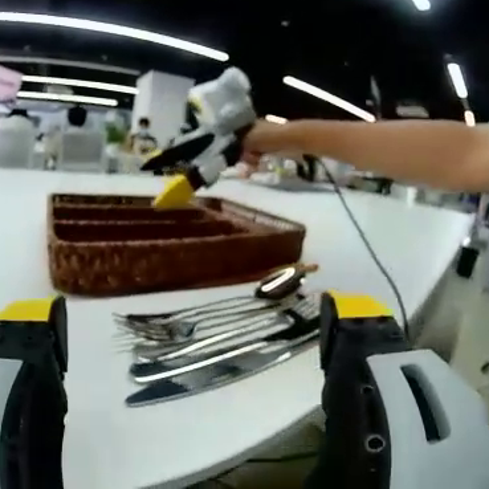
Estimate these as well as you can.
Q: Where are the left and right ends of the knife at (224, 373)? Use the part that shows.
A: (124, 397) and (318, 334)
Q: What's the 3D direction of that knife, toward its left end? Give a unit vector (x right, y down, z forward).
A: [-0.78, 0.07, -0.62]
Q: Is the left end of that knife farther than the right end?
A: no
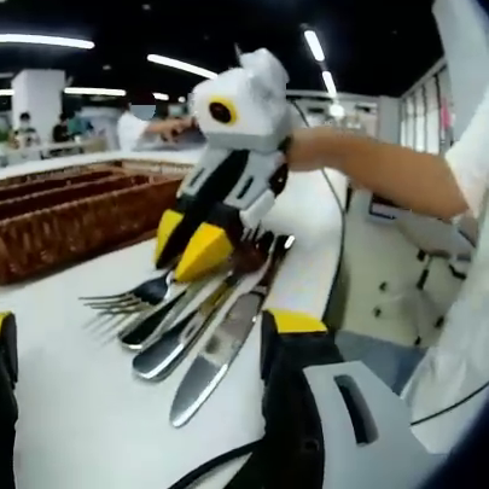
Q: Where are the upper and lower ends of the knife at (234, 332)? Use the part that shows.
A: (288, 234) and (164, 418)
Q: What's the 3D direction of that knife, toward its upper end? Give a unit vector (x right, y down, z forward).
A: [0.32, -0.36, 0.87]
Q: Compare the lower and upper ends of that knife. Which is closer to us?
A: lower
